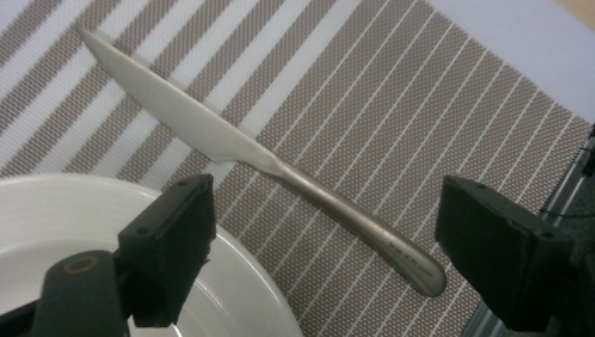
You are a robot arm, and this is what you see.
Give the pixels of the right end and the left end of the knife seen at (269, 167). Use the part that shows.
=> (449, 280) and (68, 40)
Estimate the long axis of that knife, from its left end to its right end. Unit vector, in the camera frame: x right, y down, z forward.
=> x=0.85, y=0.53, z=0.00
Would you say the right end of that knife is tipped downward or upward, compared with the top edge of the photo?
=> down
